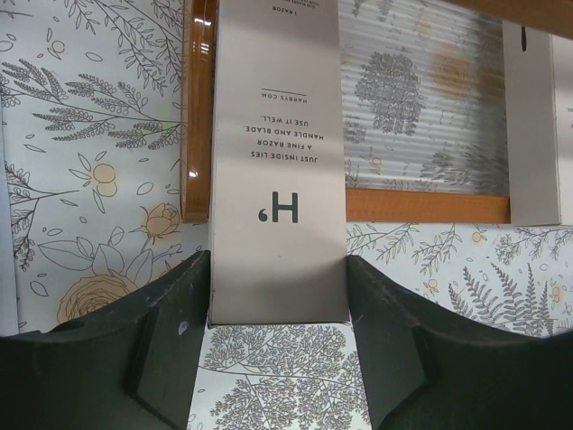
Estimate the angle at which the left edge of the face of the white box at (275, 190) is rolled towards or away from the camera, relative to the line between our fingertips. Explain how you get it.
Normal (right, down, forward): [0.28, -0.19, -0.94]
Line between the fingertips: [1.00, 0.00, 0.01]
Result: 16° towards

